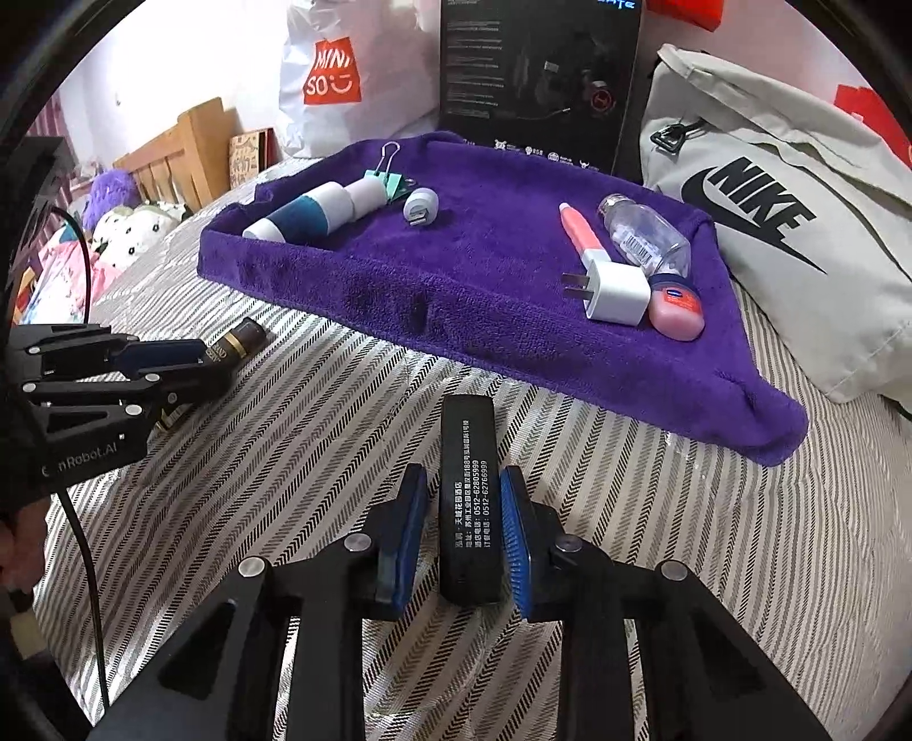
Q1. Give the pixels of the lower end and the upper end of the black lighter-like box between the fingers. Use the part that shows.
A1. (470,607) and (468,394)

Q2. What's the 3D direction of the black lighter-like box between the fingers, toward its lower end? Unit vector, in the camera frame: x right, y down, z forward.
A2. [-0.01, 0.77, -0.63]

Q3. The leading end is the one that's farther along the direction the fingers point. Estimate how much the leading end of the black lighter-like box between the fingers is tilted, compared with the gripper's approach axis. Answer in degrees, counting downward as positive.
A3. -39

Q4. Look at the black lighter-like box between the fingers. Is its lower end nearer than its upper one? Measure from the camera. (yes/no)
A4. Yes

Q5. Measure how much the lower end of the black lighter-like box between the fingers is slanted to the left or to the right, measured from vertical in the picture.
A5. 0°

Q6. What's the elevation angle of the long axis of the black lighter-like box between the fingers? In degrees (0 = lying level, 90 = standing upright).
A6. 1°

